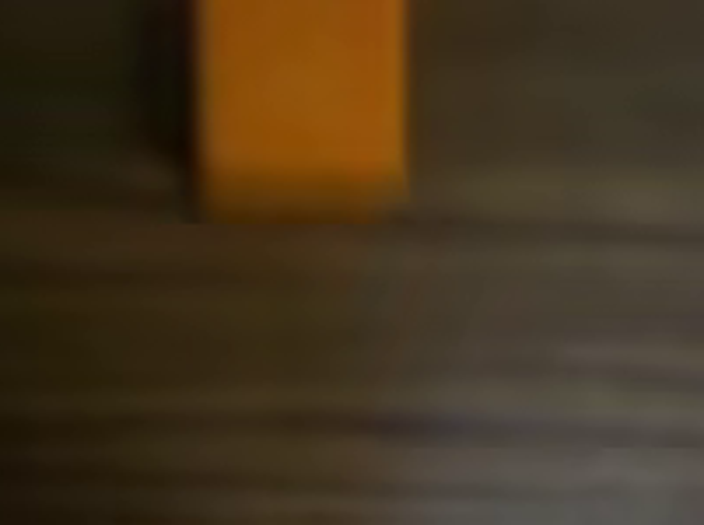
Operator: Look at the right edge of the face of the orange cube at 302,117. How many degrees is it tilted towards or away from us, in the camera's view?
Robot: 6° away
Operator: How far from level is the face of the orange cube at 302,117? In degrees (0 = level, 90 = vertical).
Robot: 2°
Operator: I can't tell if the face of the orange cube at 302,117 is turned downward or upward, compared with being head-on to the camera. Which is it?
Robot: up
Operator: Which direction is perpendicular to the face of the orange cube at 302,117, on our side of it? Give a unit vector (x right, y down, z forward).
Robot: x=0.14, y=-0.14, z=-0.98
